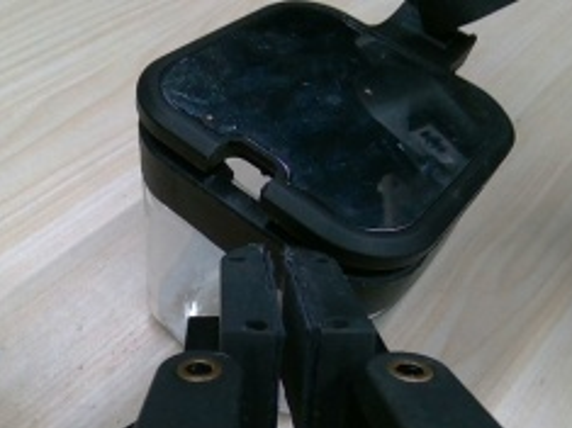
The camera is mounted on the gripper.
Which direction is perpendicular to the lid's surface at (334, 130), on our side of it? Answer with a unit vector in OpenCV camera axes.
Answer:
(0.19, -0.64, -0.74)
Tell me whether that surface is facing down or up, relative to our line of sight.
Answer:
up
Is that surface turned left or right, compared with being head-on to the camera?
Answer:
right
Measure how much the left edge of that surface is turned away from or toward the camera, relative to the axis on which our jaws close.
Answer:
toward by 7 degrees
